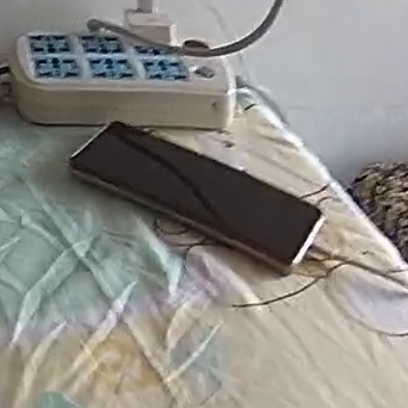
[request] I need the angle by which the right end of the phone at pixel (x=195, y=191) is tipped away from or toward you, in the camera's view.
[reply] Toward by 18°.
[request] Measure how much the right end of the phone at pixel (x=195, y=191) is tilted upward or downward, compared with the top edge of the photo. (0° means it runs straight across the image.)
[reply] Down by 25°.
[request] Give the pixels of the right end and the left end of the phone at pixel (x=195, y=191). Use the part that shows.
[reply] (x=312, y=249) and (x=75, y=140)
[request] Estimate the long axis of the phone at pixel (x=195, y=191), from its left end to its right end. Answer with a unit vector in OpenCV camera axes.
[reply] [0.89, 0.36, -0.29]
